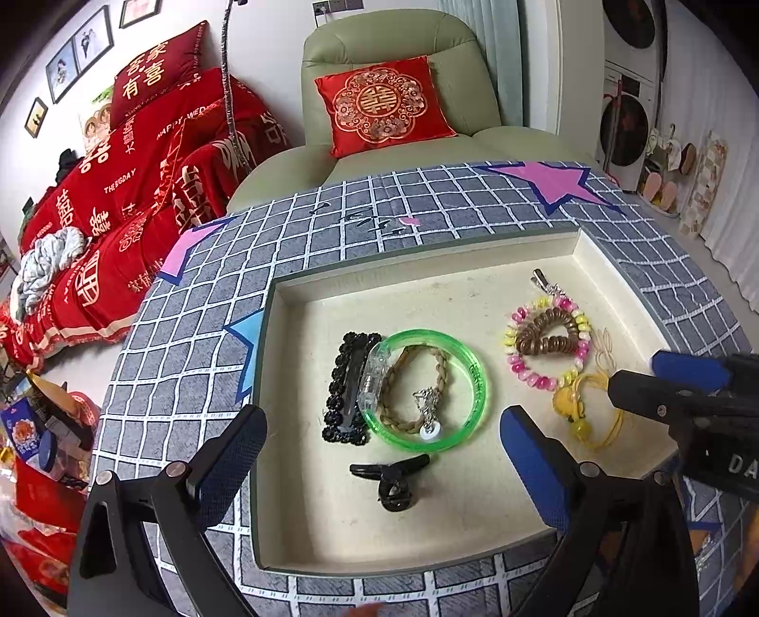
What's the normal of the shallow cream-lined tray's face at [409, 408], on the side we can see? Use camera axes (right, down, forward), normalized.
(-0.14, -0.66, -0.74)
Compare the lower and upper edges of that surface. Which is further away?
the upper edge
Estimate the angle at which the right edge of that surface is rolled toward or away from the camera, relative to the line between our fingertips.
8° toward the camera
